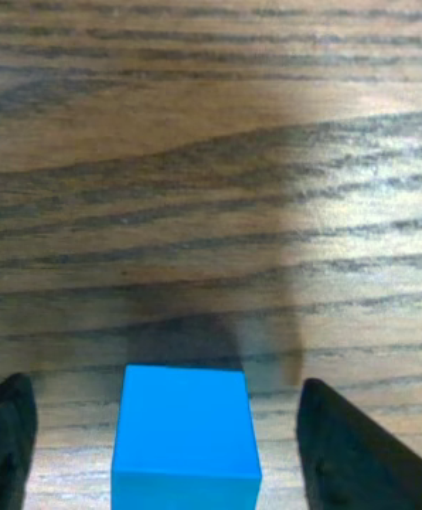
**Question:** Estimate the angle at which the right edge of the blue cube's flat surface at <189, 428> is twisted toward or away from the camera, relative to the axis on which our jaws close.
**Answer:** away by 2 deg

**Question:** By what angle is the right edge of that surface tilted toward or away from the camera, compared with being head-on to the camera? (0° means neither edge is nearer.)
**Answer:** away by 7 deg

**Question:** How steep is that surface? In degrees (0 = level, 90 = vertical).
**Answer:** 86 deg

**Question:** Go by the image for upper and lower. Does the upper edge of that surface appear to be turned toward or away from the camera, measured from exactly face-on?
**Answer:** away

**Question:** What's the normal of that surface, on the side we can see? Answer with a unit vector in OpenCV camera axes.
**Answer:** x=0.11, y=-0.86, z=-0.50

